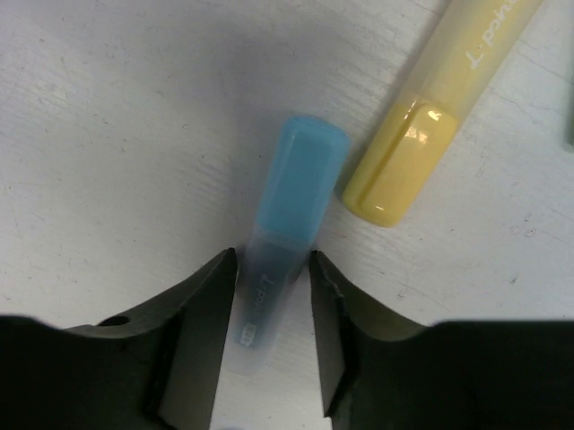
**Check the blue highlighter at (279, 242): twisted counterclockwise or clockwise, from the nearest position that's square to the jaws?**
clockwise

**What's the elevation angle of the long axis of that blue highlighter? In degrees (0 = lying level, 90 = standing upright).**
0 deg

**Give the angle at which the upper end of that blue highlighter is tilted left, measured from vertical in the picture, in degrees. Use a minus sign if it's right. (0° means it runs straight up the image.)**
-18

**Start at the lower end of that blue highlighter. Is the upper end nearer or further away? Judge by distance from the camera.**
nearer

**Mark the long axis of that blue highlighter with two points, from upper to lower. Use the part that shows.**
(319, 119) and (236, 371)

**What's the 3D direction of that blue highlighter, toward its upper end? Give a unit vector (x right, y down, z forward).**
x=0.29, y=-0.88, z=-0.38

